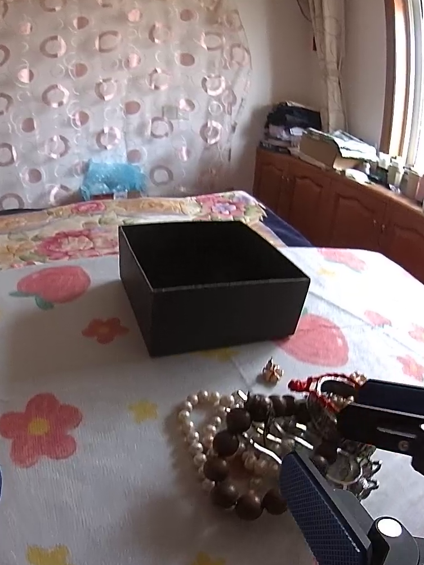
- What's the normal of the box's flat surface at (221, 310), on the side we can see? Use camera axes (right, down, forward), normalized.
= (0.38, 0.49, -0.79)
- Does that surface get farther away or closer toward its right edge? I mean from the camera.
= Farther away
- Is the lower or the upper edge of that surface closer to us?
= The upper edge
